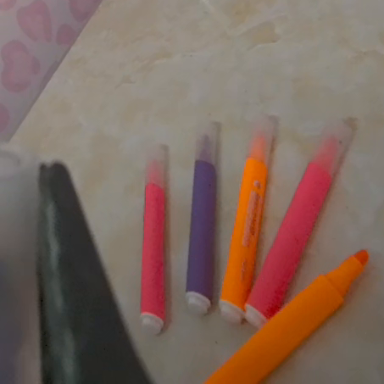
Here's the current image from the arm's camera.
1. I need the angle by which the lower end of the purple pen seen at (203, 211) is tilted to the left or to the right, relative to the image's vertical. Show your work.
Ends: lower (198, 312); upper (208, 120)
Result: 3° to the left
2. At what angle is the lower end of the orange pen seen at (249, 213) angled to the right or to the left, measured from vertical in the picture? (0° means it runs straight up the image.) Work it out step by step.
Ends: lower (230, 322); upper (266, 114)
Result: 10° to the left
